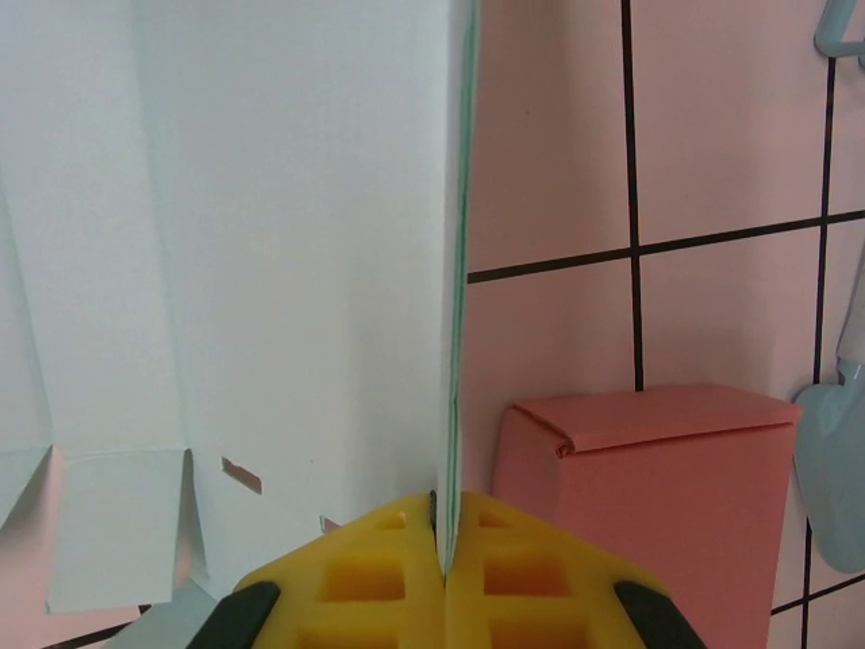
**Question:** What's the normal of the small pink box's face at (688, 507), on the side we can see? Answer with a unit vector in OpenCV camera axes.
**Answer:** [0.30, 0.14, -0.94]

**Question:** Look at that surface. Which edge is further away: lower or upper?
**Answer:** lower

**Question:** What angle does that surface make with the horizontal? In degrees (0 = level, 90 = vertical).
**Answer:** 2°

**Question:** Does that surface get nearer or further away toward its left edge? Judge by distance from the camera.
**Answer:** nearer

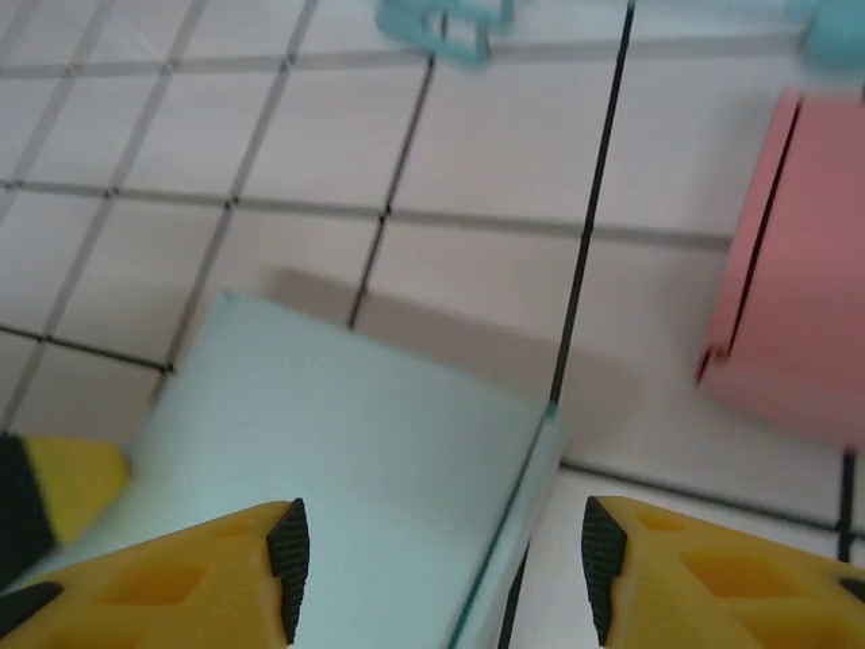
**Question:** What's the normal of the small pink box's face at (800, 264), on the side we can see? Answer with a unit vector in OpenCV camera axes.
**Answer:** [-0.33, -0.36, -0.88]

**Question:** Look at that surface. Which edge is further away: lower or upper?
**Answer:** upper

